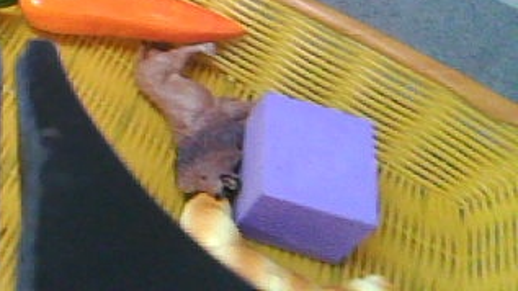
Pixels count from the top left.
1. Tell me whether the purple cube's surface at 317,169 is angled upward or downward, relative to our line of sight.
up
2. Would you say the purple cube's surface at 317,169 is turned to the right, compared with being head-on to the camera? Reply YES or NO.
YES
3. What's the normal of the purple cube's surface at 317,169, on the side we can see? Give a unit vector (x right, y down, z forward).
[0.31, -0.44, -0.84]
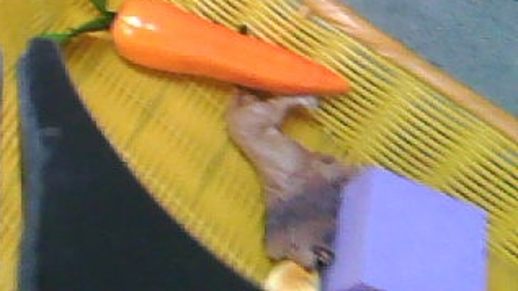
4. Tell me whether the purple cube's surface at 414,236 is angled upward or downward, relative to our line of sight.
up
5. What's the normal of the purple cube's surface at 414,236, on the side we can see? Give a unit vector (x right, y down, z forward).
[0.34, -0.34, -0.88]
